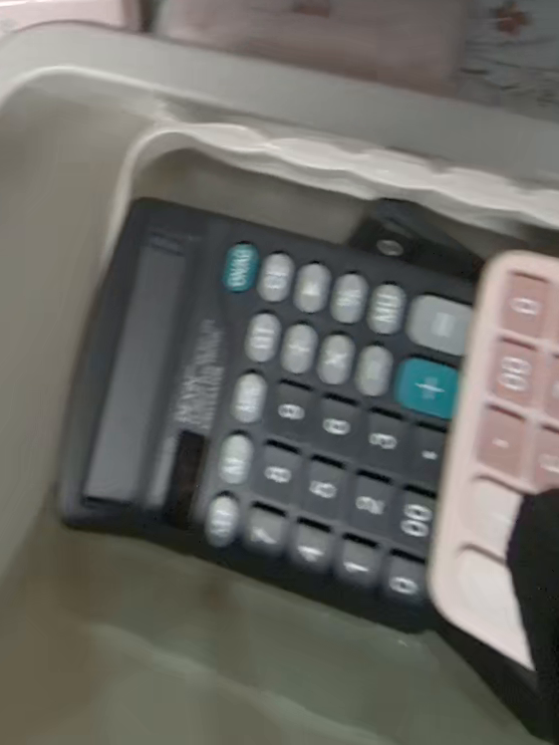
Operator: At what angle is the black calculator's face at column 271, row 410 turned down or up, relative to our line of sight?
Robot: 16 degrees down
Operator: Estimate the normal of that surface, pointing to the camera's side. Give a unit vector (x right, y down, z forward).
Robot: (-0.02, 0.23, -0.97)
